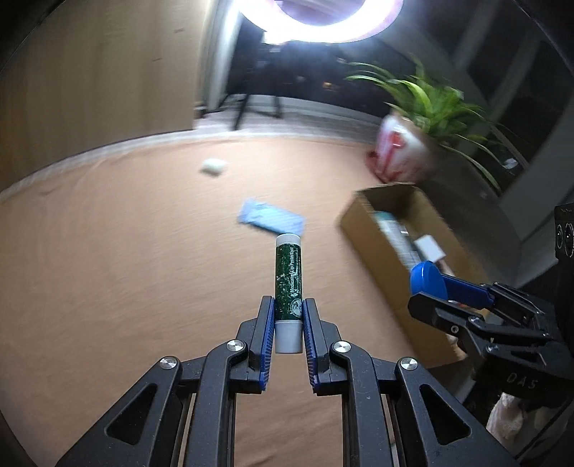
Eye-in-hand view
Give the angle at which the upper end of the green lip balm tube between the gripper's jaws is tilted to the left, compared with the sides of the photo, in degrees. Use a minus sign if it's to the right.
-1

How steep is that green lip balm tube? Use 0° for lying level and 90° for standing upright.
1 degree

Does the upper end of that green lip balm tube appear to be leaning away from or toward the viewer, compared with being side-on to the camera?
away

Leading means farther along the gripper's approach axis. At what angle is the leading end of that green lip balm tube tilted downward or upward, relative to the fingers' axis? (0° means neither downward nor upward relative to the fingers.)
40 degrees up

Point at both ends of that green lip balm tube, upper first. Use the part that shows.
[288, 232] and [287, 354]

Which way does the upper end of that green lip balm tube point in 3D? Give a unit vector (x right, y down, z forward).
[0.01, -0.79, 0.62]

